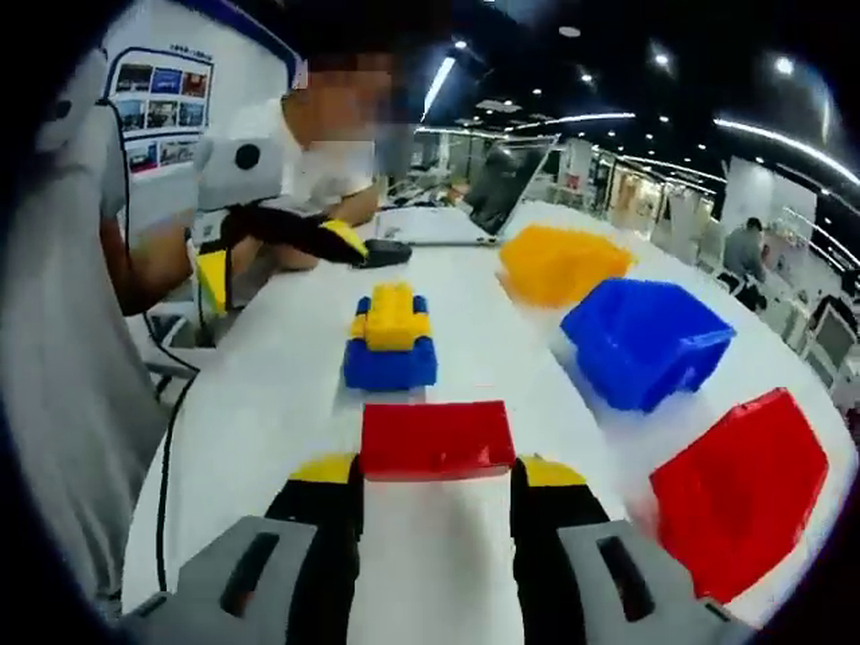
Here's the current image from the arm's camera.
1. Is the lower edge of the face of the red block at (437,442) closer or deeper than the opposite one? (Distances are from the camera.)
Closer
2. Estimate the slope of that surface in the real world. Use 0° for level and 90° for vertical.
12 degrees
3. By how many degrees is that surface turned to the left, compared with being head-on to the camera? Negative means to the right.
-2
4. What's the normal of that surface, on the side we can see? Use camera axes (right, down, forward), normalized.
x=0.02, y=-0.71, z=-0.70
